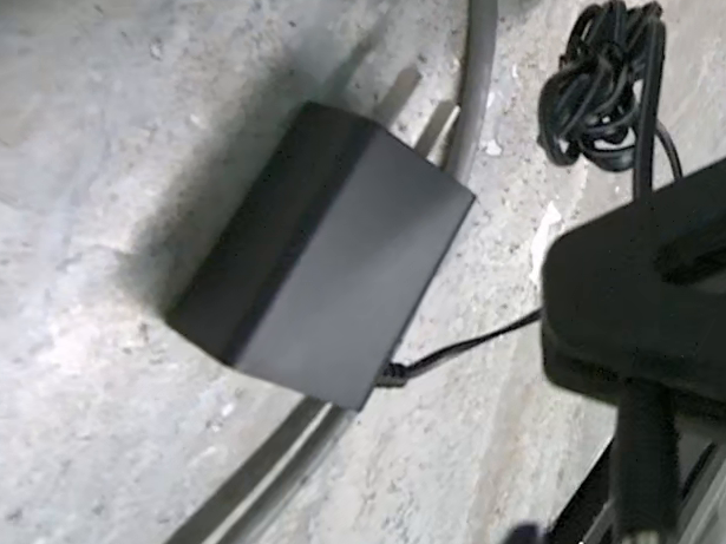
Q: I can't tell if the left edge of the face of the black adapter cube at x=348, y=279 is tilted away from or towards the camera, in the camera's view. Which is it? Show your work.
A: Normal (right, down, forward): x=0.57, y=0.34, z=-0.75
Result: towards
